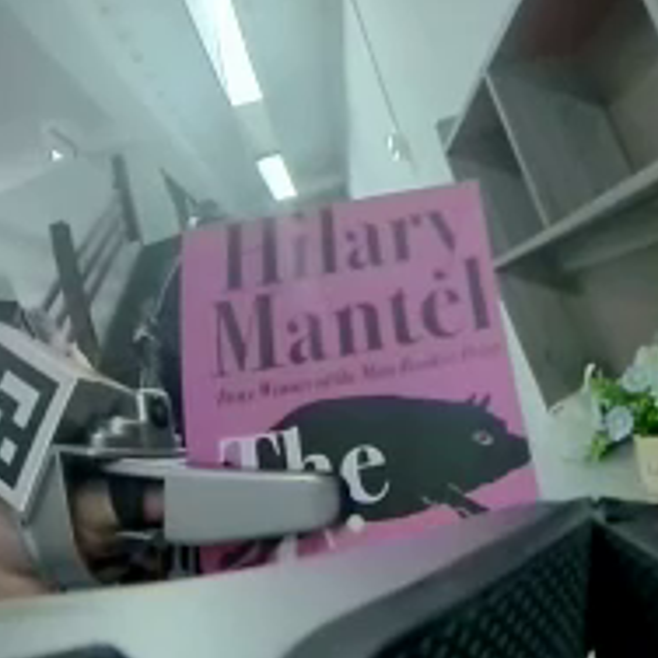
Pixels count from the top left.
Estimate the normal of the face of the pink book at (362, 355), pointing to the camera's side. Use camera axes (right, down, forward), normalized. [-0.30, -0.21, -0.93]
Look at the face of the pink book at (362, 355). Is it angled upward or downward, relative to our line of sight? Upward
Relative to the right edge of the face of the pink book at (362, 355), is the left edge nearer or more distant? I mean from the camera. More distant
